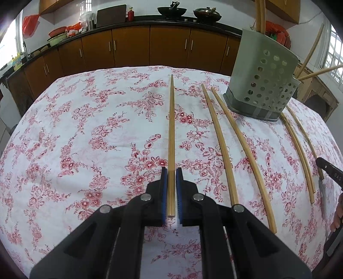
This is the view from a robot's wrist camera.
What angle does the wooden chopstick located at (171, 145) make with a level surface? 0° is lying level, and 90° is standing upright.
3°.

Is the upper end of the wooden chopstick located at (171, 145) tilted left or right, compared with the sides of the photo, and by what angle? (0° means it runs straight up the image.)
0°.

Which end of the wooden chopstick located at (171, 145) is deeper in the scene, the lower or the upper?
The upper end.

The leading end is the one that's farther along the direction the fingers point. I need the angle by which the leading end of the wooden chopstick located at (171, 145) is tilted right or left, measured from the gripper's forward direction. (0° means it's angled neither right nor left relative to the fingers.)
Right by 1°.

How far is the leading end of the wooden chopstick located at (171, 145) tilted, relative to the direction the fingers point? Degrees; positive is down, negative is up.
-33

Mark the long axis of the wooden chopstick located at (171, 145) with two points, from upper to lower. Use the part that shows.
(171, 74) and (171, 216)

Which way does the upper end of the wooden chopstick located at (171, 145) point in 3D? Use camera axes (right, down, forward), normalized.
(0.00, -0.75, 0.66)

